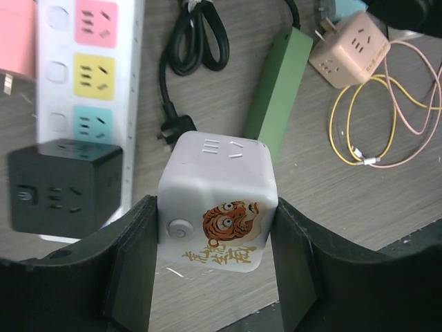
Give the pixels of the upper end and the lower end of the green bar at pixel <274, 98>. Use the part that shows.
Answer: <295, 27> and <255, 160>
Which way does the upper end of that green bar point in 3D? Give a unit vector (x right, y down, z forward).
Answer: x=0.28, y=-0.96, z=-0.05
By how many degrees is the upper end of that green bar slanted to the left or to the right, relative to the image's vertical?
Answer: 16° to the right.
